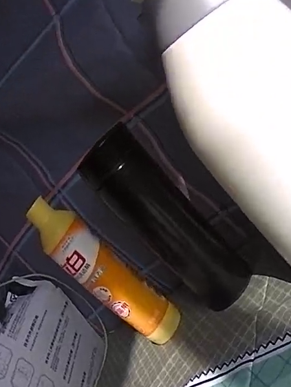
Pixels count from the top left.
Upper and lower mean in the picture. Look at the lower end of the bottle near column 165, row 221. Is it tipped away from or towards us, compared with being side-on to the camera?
Away from us

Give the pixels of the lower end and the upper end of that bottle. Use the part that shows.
column 237, row 298 and column 99, row 140

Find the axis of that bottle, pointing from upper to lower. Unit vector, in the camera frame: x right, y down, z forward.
(0.67, 0.72, 0.18)

